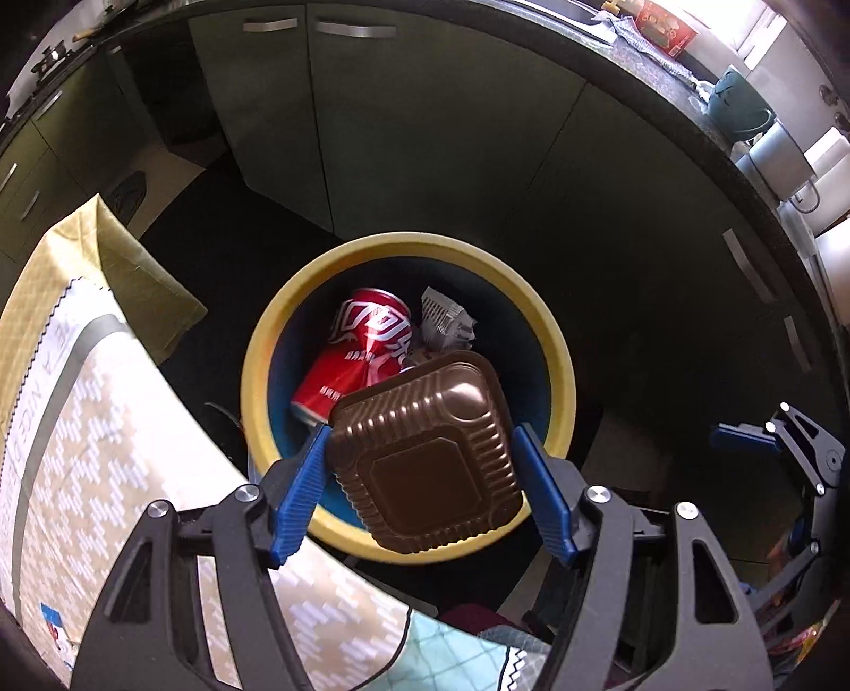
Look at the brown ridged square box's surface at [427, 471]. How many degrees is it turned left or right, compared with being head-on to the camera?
4° left.

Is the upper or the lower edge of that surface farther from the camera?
Lower.

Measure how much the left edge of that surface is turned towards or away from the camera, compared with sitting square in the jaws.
5° away.

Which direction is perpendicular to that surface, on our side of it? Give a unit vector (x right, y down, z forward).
(-0.06, 0.11, -0.99)

